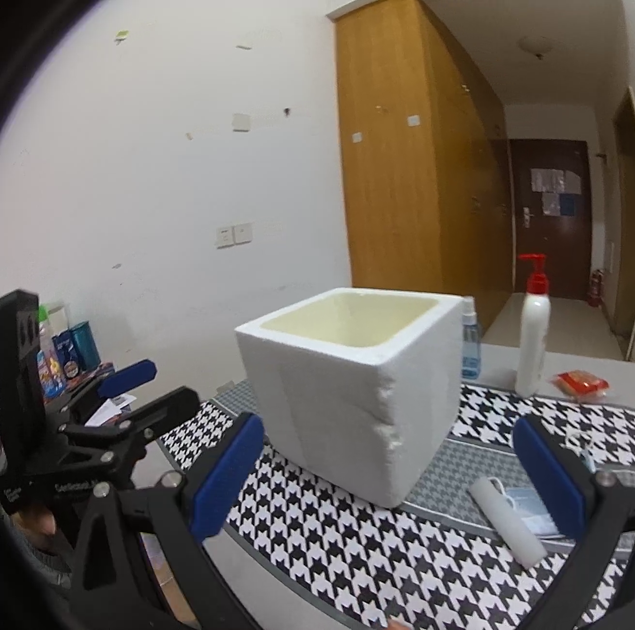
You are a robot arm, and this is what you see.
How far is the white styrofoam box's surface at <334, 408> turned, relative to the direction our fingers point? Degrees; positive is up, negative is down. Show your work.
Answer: Normal (right, down, forward): [-0.67, 0.30, -0.68]
Fingers: [0.23, -0.21, 0.95]
Result: -8
